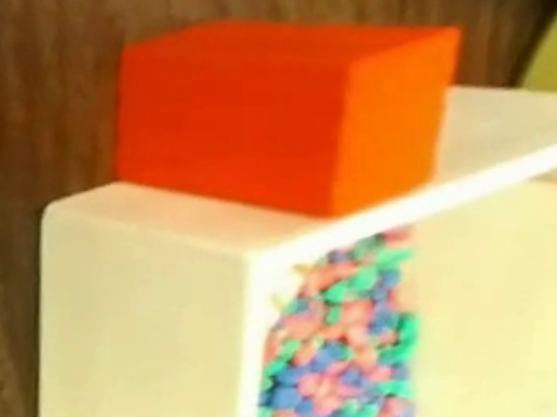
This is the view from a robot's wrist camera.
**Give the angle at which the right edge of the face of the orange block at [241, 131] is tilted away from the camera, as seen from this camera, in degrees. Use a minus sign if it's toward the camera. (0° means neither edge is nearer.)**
-43

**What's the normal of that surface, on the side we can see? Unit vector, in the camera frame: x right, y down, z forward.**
x=-0.66, y=0.11, z=-0.75

